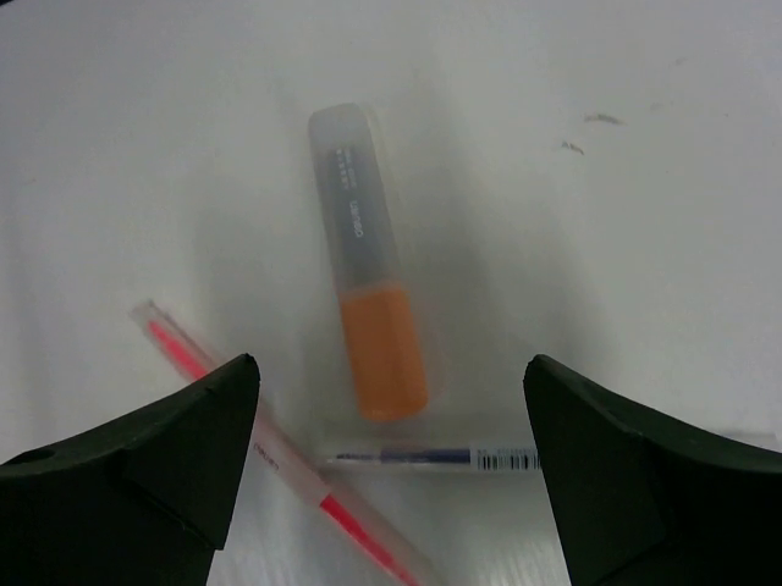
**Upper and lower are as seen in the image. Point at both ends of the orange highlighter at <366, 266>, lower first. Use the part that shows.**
<399, 419> and <331, 106>

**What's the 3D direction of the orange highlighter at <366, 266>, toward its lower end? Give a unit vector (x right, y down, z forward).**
(0.21, 0.89, -0.40)

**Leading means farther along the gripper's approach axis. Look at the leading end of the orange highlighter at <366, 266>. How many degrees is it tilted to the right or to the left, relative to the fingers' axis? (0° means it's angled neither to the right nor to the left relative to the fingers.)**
to the left by 13°

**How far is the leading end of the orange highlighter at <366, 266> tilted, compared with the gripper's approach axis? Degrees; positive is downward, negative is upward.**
-17

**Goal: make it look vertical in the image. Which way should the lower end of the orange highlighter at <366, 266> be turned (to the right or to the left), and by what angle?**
turn it to the left by 12°

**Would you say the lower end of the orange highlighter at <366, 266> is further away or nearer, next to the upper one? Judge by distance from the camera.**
nearer

